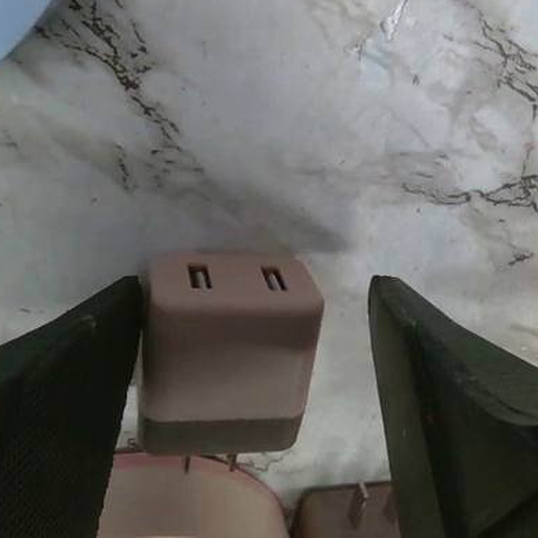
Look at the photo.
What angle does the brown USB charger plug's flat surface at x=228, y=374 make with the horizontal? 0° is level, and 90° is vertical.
7 deg.
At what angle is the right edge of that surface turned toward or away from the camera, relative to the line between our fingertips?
Away by 7 deg.
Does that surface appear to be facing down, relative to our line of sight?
Yep.
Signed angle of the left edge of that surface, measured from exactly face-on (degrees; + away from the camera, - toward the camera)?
-4
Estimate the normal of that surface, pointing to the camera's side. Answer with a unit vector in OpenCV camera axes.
x=0.11, y=0.47, z=-0.88
